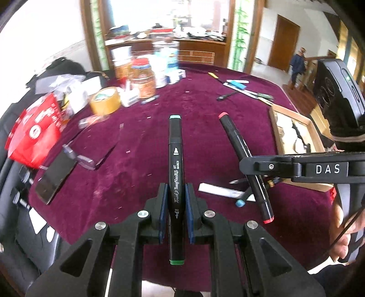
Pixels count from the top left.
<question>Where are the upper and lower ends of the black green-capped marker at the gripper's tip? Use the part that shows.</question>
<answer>(175, 114) and (177, 265)</answer>
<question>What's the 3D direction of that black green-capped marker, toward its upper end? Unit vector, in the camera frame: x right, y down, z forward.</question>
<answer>x=-0.03, y=-0.91, z=0.41</answer>
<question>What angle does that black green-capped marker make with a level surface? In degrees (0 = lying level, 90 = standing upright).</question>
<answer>13°</answer>
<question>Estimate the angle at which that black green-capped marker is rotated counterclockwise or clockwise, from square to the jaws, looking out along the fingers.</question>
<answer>1° counterclockwise</answer>
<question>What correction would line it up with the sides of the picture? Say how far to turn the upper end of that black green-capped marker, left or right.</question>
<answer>turn it 1° right</answer>
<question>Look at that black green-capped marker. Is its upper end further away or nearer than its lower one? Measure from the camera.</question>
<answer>further away</answer>
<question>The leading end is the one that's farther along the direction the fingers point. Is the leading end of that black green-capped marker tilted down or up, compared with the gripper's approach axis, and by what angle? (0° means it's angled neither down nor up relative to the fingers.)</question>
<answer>51° up</answer>
